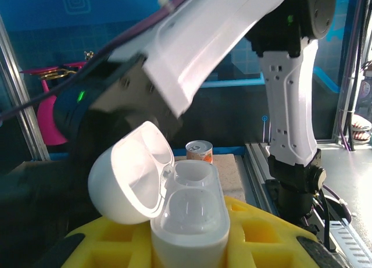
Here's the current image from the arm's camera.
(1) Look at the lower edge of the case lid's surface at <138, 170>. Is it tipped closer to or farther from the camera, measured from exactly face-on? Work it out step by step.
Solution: Normal (right, down, forward): (0.83, -0.52, -0.20)
Result: closer
